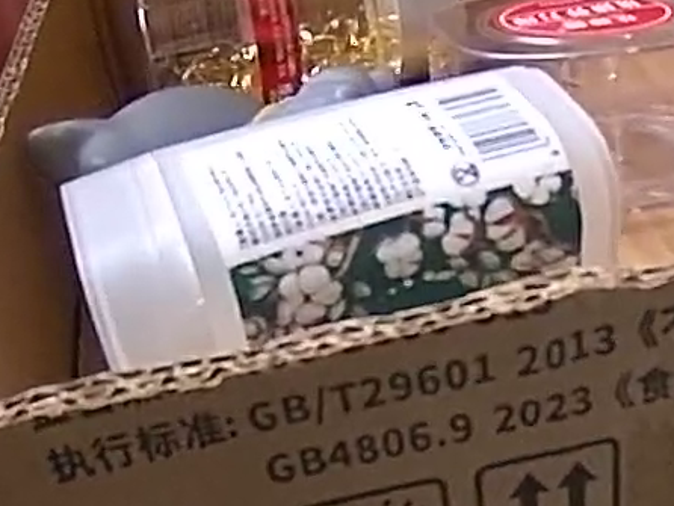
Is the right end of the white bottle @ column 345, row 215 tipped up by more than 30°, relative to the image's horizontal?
no
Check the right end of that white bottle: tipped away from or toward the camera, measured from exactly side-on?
away
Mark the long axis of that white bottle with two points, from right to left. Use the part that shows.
column 611, row 148 and column 84, row 295
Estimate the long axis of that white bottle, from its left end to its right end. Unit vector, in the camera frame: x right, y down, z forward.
x=0.94, y=-0.27, z=0.20
